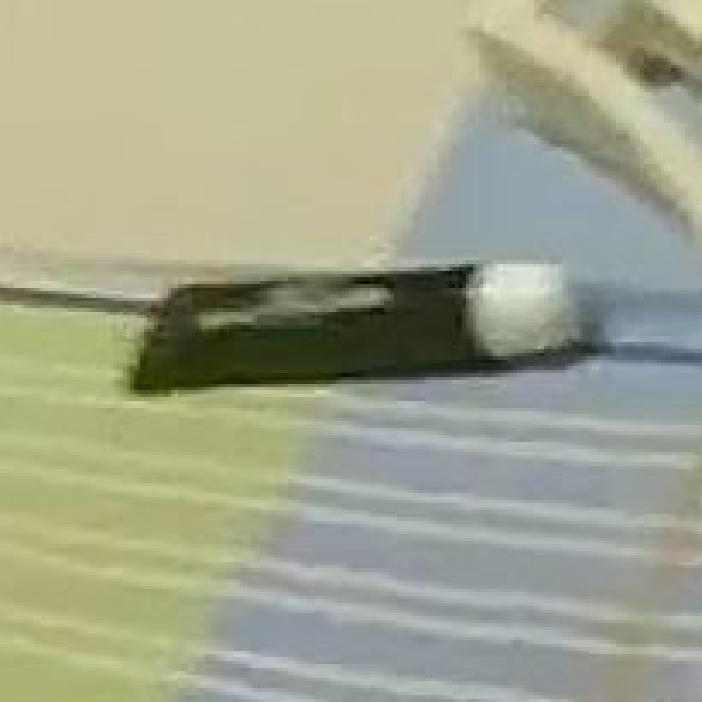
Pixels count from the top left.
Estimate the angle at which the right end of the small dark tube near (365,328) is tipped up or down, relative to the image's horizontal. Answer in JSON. {"direction": "up", "degrees": 4}
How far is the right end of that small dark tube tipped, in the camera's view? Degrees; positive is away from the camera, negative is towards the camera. -27
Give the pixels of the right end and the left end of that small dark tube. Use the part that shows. (606,311) and (125,344)
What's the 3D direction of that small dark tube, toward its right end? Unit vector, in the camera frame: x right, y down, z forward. x=0.89, y=-0.06, z=-0.45
